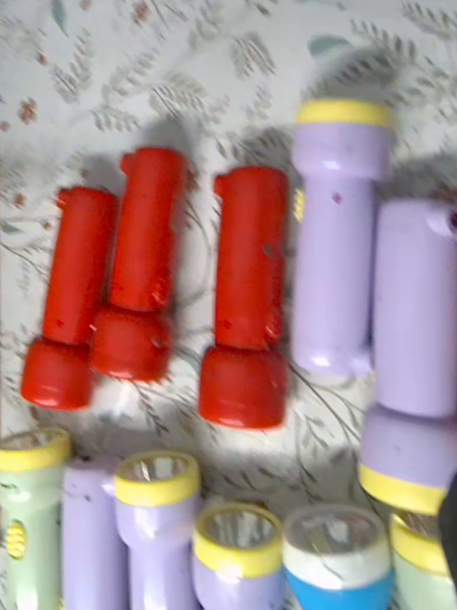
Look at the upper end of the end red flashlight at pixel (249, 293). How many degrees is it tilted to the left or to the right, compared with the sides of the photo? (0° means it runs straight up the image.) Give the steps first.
Ends: upper (257, 167); lower (240, 428)
Result: 4° to the right.
